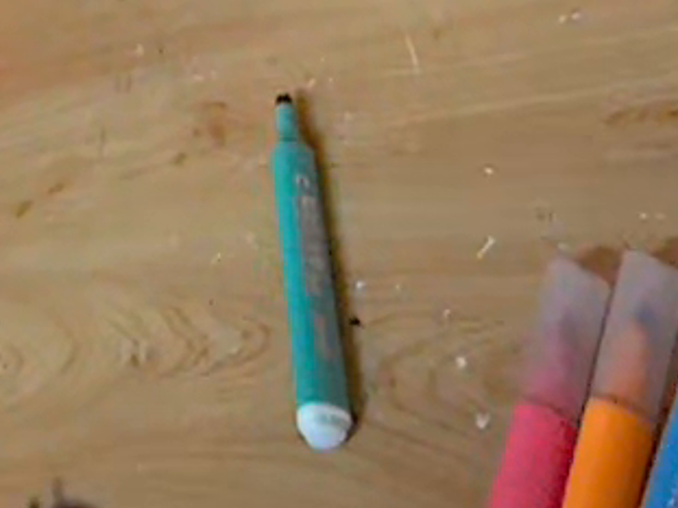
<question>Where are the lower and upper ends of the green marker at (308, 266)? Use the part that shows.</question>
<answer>(332, 450) and (286, 94)</answer>
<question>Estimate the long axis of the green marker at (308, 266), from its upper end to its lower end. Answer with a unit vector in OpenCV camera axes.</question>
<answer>x=0.10, y=0.78, z=-0.62</answer>
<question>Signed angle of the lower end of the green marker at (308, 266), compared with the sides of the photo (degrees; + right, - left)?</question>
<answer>7</answer>
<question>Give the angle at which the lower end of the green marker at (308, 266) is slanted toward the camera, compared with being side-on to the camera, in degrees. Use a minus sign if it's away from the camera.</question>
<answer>38</answer>
